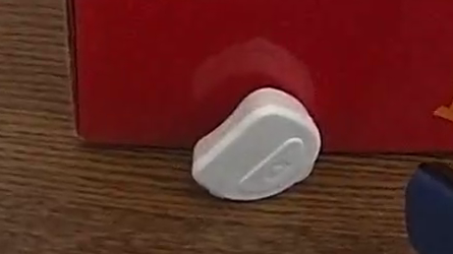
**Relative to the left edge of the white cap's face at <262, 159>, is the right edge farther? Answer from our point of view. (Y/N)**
Y

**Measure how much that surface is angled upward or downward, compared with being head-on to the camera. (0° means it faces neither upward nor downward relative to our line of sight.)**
Downward by 44°.

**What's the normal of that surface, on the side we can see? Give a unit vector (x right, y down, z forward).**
(0.18, 0.65, -0.74)

